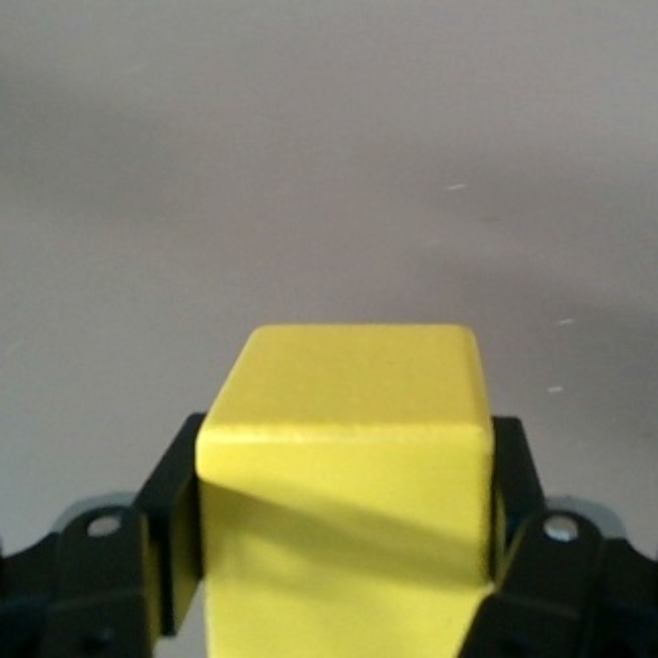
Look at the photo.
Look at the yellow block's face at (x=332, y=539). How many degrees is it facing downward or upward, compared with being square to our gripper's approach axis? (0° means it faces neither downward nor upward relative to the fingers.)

3° downward.

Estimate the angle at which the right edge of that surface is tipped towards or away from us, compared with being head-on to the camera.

5° towards us.

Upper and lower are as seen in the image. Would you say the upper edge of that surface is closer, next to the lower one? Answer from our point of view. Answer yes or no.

Yes.

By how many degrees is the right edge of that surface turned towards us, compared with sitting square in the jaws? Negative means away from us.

0

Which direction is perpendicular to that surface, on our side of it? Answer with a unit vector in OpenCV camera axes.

x=-0.09, y=0.35, z=-0.93

